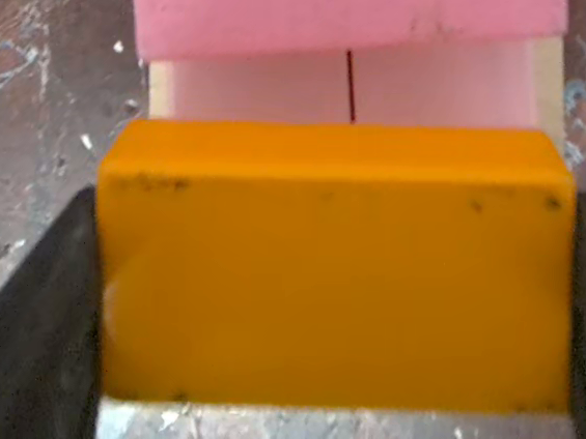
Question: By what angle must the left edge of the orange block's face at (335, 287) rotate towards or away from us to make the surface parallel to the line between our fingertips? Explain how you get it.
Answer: Normal (right, down, forward): (-0.03, 0.49, -0.87)
Line between the fingertips: (1.00, 0.00, -0.03)
Result: 0°

